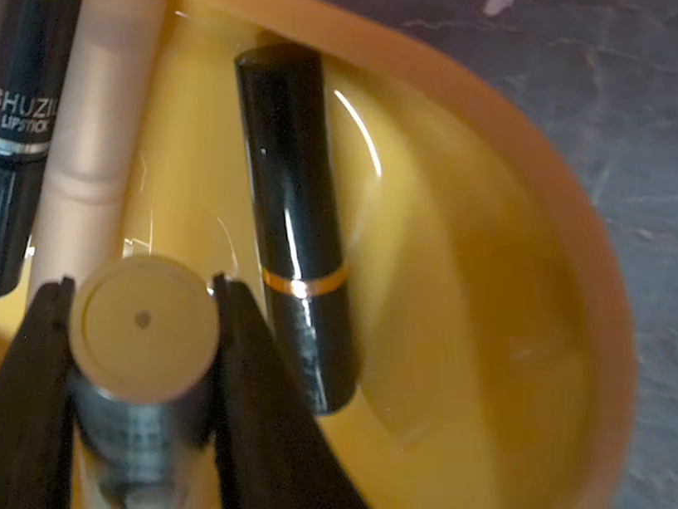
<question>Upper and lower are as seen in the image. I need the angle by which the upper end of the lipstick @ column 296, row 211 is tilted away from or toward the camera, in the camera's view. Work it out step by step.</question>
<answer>Ends: upper column 275, row 44; lower column 322, row 414
Axis, lower to upper (right, down, forward): [-0.06, -0.87, -0.49]
Result: Toward by 28°</answer>
